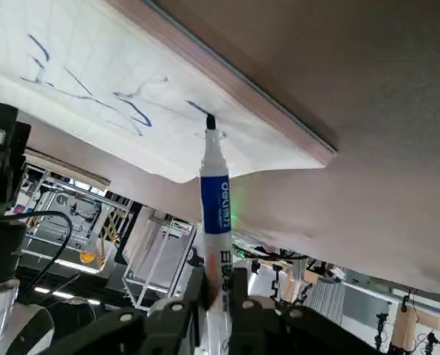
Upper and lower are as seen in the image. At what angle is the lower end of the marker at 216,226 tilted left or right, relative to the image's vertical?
2° right
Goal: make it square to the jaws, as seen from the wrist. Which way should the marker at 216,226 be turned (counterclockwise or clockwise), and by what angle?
Turn it 1° clockwise
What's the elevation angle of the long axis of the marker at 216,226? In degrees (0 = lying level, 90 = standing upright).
58°
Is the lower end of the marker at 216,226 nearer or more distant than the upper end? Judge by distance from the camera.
More distant
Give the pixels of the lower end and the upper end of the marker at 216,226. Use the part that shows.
222,354 and 212,114
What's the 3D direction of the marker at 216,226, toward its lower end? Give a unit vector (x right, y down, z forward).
[0.04, 0.99, 0.15]
